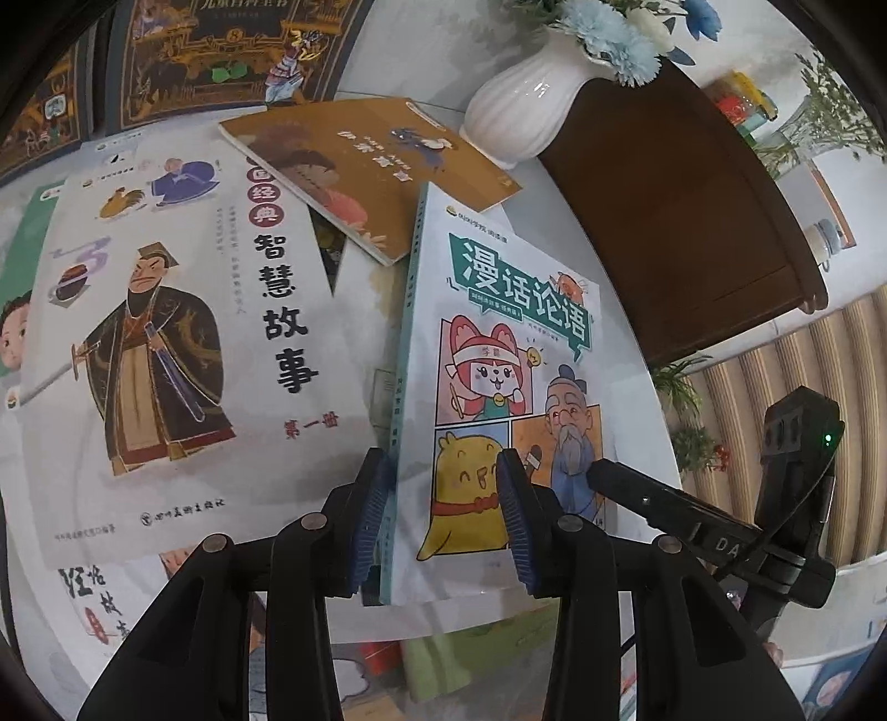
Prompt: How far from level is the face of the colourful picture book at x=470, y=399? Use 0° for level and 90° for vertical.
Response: 10°.

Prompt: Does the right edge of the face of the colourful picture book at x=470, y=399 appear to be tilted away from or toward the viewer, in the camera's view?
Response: Away.

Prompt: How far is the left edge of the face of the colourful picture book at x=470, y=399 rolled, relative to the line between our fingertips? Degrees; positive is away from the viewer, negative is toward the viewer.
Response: -32

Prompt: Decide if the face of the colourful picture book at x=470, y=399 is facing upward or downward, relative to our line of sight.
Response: Up.

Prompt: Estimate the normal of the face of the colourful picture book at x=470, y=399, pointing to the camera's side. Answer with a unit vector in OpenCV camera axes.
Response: (0.55, -0.29, -0.78)

